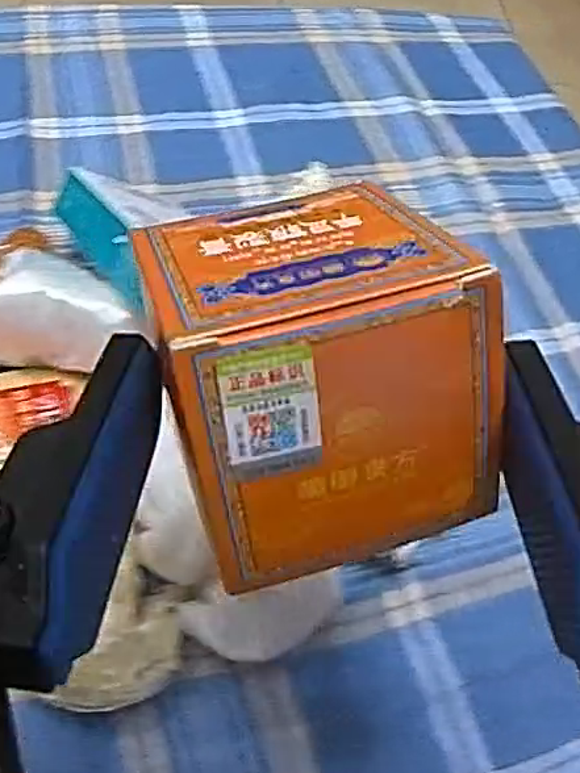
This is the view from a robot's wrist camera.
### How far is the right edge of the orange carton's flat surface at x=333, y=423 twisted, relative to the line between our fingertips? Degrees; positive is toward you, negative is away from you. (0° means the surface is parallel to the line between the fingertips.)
-15

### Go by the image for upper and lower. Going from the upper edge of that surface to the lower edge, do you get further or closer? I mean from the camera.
Further.

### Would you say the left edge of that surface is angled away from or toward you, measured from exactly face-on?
Toward me.

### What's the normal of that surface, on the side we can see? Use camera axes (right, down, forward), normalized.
[0.23, 0.46, -0.86]

